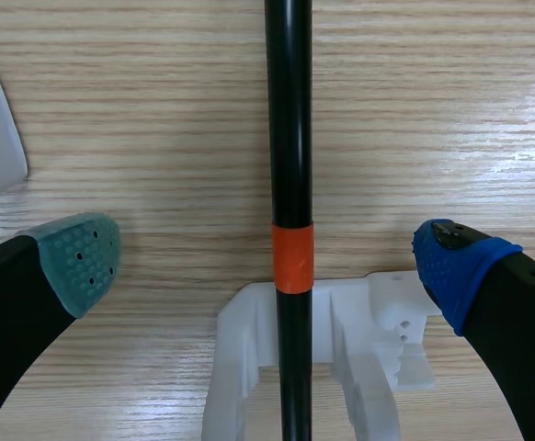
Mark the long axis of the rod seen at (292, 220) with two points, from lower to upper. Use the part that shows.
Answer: (297, 440) and (287, 0)
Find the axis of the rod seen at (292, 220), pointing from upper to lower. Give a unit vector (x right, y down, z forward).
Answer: x=0.04, y=0.93, z=0.36
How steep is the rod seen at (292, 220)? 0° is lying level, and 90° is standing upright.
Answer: 6°
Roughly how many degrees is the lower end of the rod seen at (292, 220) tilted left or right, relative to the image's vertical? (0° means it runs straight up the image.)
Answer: 1° right
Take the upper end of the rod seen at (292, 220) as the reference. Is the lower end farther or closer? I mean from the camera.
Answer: Farther
